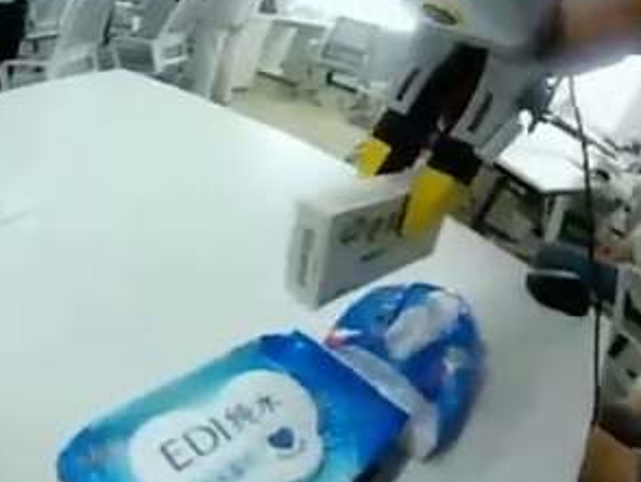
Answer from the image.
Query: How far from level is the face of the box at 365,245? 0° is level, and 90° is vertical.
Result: 82 degrees
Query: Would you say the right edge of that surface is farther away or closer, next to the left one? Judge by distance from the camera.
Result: farther away
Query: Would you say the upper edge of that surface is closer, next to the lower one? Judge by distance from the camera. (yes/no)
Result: yes
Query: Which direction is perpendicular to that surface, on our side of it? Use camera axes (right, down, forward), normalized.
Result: x=0.66, y=0.38, z=-0.65
